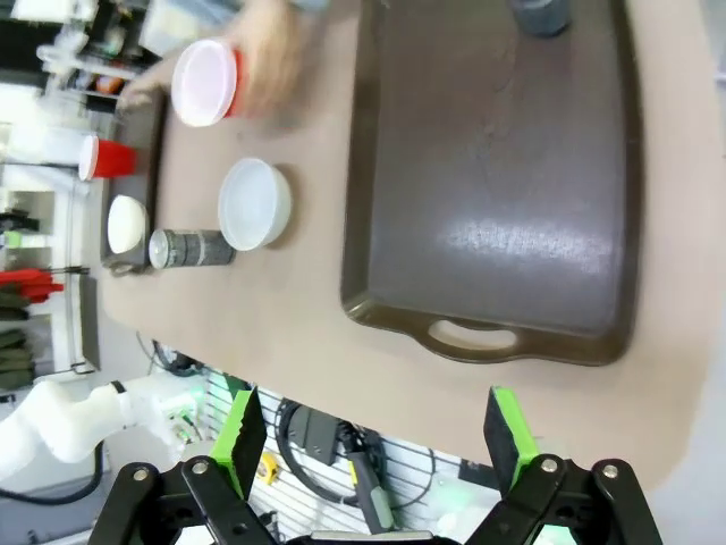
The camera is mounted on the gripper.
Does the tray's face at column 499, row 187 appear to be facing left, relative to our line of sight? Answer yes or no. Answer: yes
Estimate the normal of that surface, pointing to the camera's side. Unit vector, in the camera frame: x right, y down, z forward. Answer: [-0.59, 0.04, -0.81]
